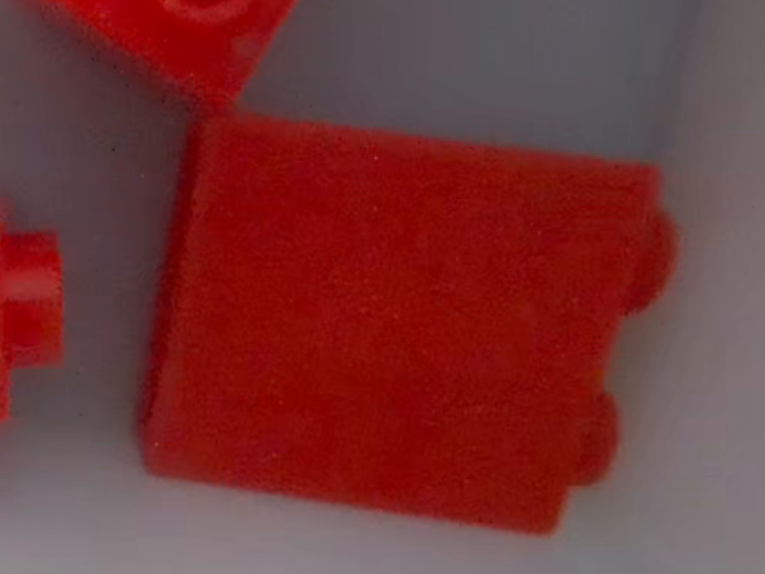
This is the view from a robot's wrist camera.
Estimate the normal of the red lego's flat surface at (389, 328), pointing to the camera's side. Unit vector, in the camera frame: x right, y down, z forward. [0.30, 0.10, -0.95]
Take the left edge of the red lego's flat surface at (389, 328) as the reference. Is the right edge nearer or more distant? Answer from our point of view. More distant
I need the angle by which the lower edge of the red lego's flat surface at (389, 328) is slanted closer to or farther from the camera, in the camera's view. Farther by 8°
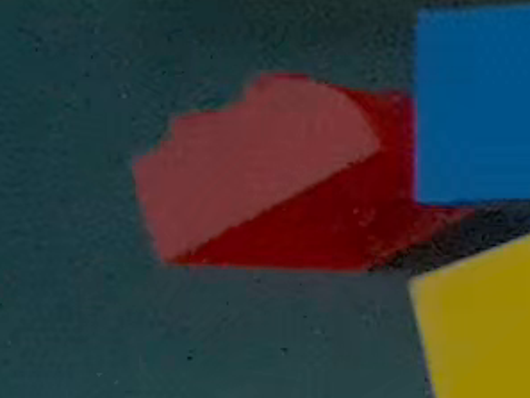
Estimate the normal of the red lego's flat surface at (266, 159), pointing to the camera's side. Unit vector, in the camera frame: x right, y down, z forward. [-0.79, -0.03, -0.61]
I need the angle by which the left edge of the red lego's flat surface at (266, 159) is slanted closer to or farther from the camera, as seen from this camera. Farther by 53°
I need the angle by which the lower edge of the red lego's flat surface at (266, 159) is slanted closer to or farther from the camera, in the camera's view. Closer by 5°
